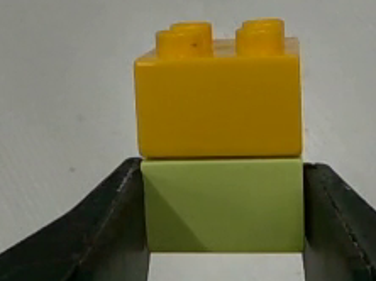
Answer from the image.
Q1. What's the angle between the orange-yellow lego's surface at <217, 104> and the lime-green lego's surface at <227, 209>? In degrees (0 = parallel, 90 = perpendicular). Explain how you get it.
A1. Normal (right, down, forward): (-0.13, 0.26, -0.96)
Other normal: (-0.11, 0.30, -0.95)
Result: 2°

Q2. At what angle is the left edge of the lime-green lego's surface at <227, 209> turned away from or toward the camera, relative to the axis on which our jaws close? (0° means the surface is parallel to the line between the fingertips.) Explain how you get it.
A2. Normal (right, down, forward): (-0.11, 0.30, -0.95)
Line between the fingertips: (1.00, 0.00, -0.07)
Result: away by 2°

